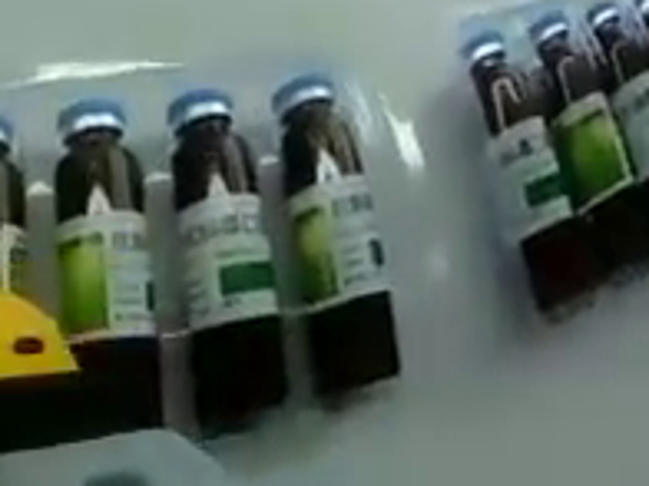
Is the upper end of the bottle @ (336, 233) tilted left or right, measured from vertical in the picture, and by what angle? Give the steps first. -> Ends: upper (299, 76); lower (356, 392)
Result: left by 10°
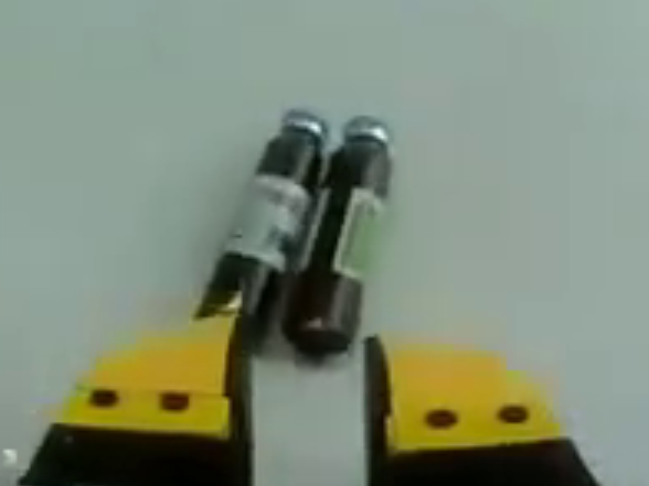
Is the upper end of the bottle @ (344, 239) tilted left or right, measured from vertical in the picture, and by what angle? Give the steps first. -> Ends: upper (372, 120); lower (313, 357)
Result: right by 14°
